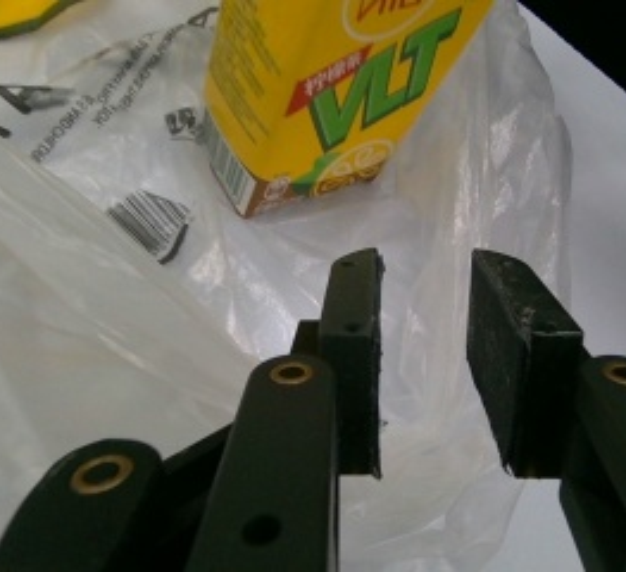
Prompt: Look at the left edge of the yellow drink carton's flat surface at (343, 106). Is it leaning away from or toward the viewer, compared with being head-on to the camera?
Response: Toward

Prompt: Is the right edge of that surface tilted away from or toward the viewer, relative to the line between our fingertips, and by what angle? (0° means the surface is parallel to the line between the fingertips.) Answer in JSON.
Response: {"direction": "away", "degrees": 31}

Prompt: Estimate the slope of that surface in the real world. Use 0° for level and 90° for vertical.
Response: 87 degrees

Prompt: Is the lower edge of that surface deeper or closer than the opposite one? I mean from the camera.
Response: Deeper

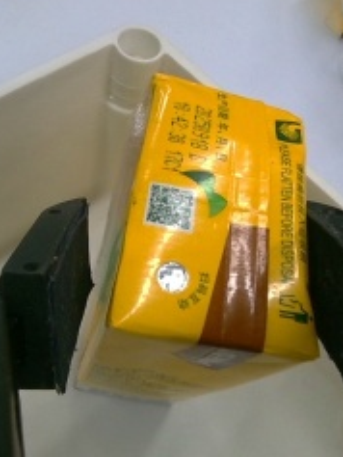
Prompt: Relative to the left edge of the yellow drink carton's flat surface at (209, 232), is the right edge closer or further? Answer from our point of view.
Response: Further

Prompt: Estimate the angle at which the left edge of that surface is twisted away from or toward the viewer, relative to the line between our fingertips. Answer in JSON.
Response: {"direction": "toward", "degrees": 11}

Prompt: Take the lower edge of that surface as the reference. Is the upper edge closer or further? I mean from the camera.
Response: Further

